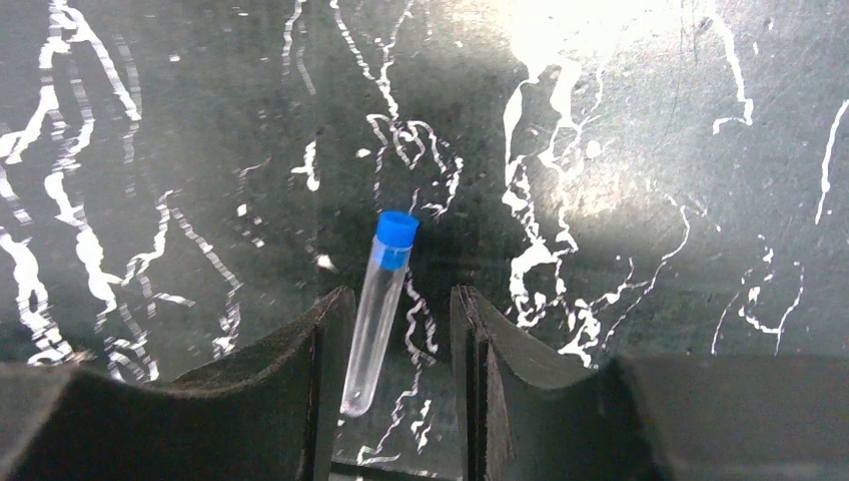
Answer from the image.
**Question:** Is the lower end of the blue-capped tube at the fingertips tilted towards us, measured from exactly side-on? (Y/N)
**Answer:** N

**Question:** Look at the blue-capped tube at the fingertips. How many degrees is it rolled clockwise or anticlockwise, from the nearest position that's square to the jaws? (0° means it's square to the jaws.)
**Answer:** 14 degrees clockwise

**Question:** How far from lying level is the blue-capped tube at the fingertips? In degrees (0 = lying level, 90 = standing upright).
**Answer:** 4 degrees

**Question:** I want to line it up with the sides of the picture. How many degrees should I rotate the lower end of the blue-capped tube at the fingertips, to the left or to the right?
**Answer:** turn it 12 degrees to the right

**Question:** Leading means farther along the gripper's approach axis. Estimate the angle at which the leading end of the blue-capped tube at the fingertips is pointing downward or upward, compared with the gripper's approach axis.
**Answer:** 67 degrees upward

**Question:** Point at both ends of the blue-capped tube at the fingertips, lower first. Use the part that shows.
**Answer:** (353,417) and (398,211)

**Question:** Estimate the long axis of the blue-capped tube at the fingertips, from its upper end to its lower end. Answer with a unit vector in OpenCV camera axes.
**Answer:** (-0.22, 0.87, 0.43)

